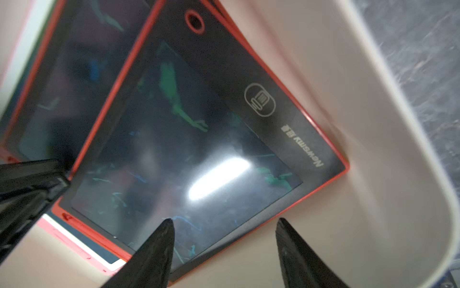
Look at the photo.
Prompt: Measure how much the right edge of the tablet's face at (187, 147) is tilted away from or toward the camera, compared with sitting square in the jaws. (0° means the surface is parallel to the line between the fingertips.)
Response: toward by 7°

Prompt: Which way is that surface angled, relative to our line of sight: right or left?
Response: left

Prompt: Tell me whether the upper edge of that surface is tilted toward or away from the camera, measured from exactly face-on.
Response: toward

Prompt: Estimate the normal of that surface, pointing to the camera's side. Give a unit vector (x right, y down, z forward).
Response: [-0.10, 0.40, -0.91]

